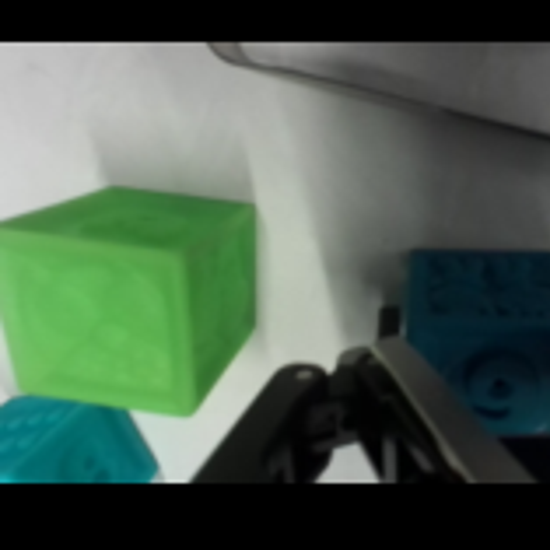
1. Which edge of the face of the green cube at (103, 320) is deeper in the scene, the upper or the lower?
The lower edge.
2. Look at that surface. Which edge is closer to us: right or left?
The right edge.
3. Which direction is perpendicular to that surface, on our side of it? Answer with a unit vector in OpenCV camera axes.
x=-0.32, y=0.37, z=-0.87
